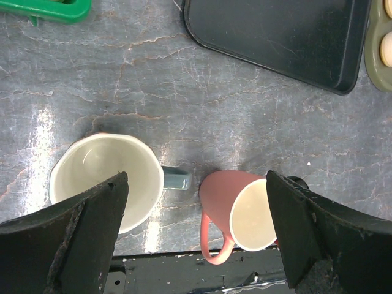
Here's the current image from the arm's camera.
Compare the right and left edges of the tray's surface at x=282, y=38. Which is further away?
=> right
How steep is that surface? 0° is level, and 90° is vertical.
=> 0 deg
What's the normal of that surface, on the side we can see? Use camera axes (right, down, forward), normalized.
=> [0.41, 0.09, -0.91]
